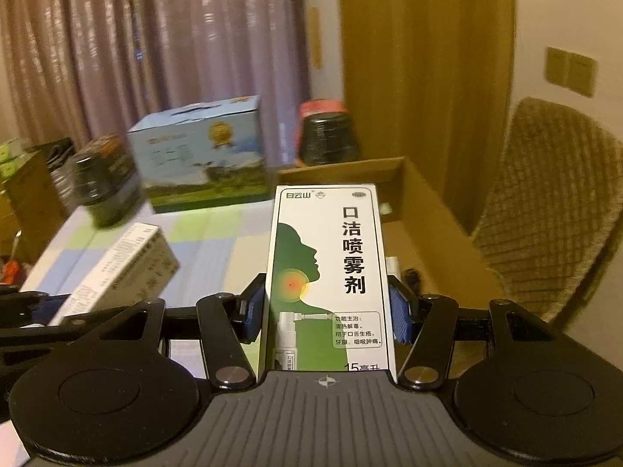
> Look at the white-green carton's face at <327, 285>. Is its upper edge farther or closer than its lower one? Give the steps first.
Normal (right, down, forward): x=-0.05, y=-0.58, z=-0.81
Result: farther
